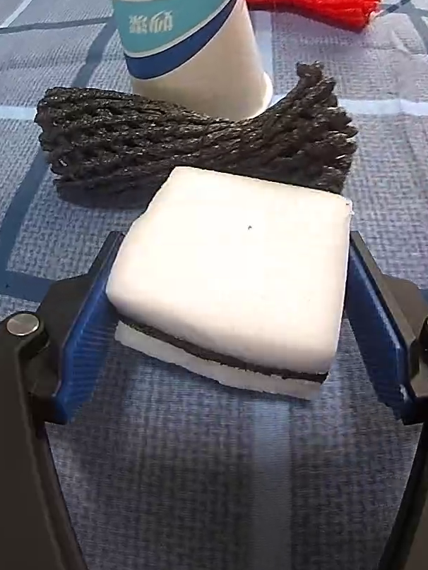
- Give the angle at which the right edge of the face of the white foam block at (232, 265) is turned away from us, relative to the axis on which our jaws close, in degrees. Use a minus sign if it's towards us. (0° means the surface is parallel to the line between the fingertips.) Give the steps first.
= Normal (right, down, forward): [-0.04, -0.53, -0.85]
Line between the fingertips: [1.00, 0.01, -0.02]
Result: -1
